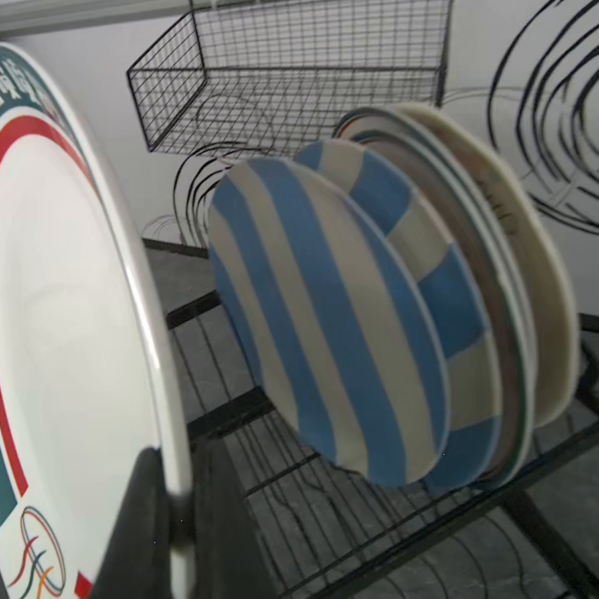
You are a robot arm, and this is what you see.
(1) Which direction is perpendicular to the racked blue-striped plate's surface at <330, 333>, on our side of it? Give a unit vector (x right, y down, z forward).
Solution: [-0.69, 0.42, -0.59]
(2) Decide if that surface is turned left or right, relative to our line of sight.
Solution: left
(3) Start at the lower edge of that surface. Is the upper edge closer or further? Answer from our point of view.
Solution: closer
